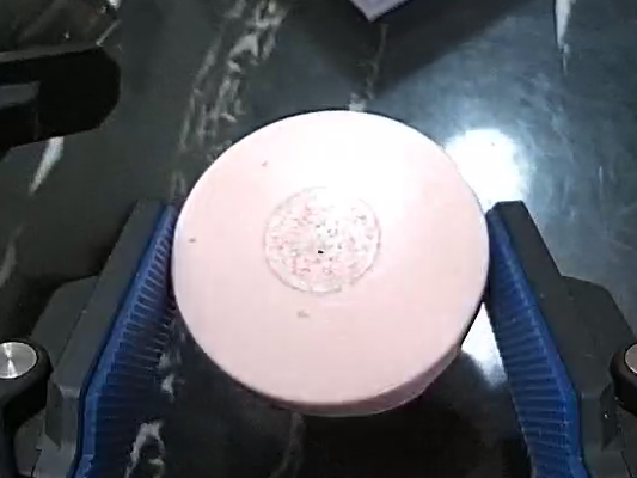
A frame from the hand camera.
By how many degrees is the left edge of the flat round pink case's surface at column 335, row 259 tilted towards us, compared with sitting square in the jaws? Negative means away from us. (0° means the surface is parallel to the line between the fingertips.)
-7
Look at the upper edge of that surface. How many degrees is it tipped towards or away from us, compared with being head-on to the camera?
Away by 19 deg
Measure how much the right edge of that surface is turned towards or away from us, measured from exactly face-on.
Towards by 7 deg
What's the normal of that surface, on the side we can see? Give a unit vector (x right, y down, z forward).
[-0.14, -0.35, -0.93]
